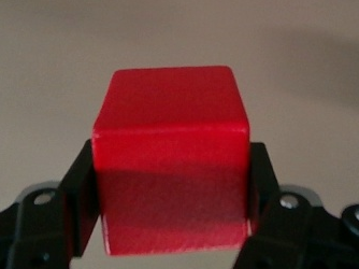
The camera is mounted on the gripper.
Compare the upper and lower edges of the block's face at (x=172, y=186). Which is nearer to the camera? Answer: the upper edge
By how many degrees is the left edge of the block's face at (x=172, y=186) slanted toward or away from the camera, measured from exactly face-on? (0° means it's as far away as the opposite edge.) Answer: away from the camera by 4 degrees
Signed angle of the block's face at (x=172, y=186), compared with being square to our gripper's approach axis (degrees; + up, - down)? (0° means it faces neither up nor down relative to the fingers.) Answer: -7
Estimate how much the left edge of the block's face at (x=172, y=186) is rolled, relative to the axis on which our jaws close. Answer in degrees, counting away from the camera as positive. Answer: 0
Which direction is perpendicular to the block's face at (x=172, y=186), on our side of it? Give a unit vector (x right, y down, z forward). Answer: (-0.04, 0.51, -0.86)
